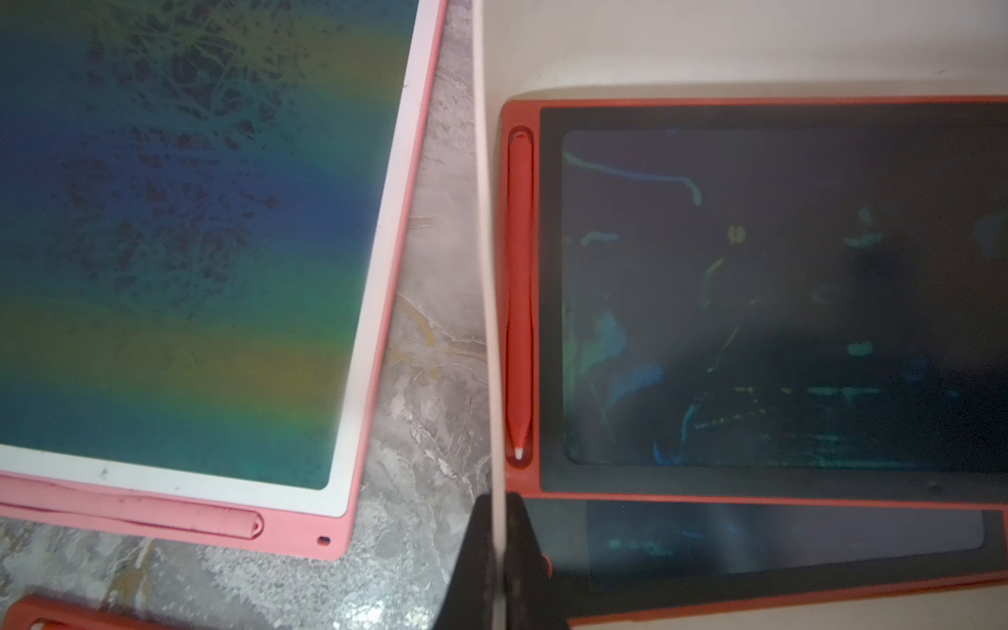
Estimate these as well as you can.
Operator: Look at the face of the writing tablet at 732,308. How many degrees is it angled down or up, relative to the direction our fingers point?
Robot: 29 degrees up
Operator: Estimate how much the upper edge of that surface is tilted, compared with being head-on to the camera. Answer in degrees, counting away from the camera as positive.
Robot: 2
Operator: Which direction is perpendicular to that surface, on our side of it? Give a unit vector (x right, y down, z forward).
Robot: x=0.02, y=-0.02, z=-1.00
